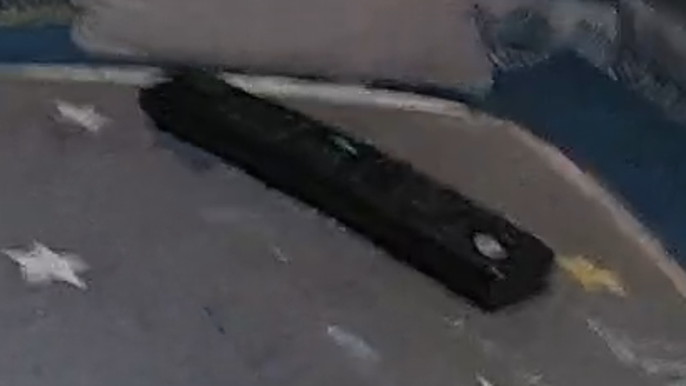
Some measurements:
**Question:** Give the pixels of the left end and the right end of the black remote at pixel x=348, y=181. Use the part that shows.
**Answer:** x=146, y=82 and x=542, y=295

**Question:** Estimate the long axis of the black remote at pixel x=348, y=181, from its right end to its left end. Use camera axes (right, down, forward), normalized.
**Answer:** (-0.76, -0.36, 0.54)

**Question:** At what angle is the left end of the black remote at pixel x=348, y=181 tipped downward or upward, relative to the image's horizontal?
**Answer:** up by 28°

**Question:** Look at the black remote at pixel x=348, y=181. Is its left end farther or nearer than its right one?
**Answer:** farther

